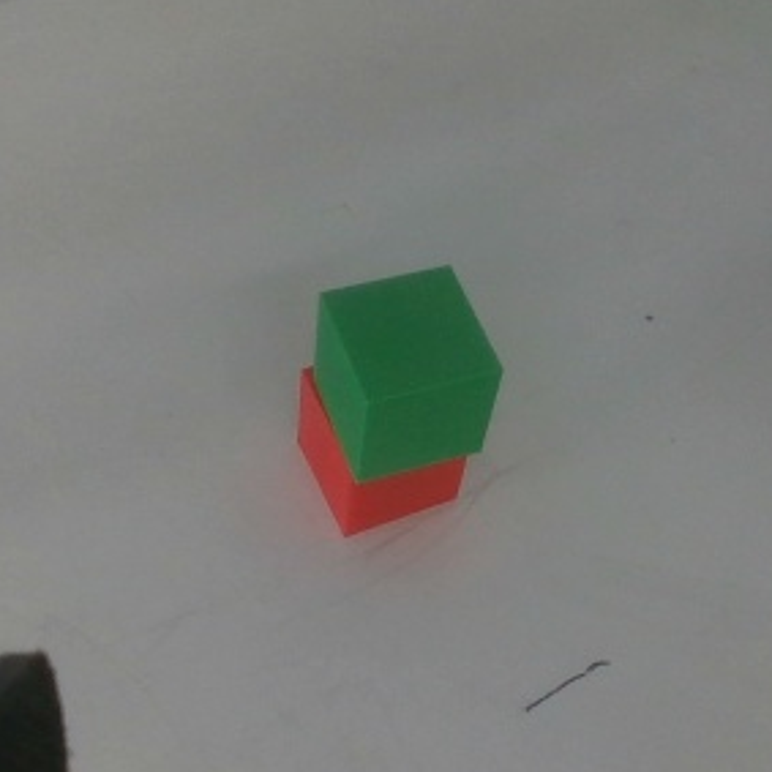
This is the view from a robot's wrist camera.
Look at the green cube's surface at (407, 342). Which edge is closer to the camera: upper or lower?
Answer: Lower.
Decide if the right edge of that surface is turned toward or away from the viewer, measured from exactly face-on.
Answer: Away.
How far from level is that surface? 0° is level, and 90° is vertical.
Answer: 5 degrees.
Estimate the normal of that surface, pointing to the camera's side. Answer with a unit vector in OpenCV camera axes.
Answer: (0.11, -0.57, -0.81)
